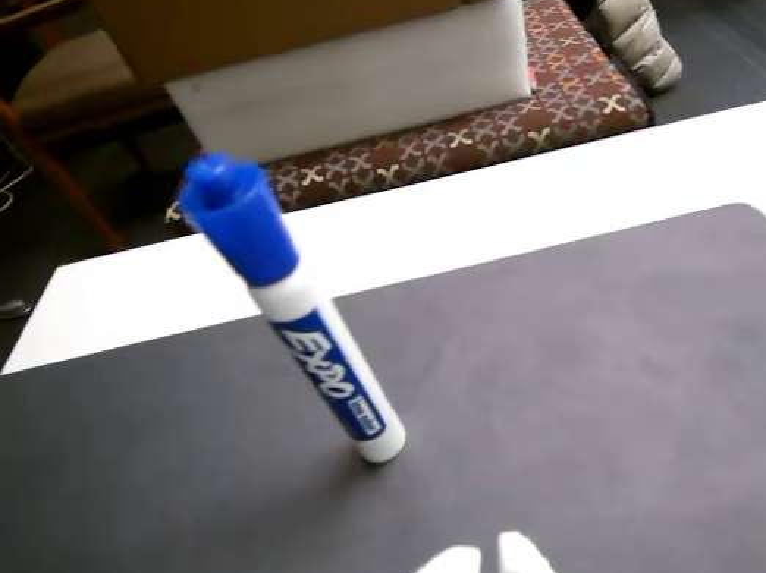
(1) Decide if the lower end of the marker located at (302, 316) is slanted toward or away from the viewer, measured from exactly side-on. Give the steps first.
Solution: Ends: lower (392, 458); upper (200, 156)
Axis, upper to lower (right, down, forward): [0.29, 0.69, 0.66]
Result: away from the viewer
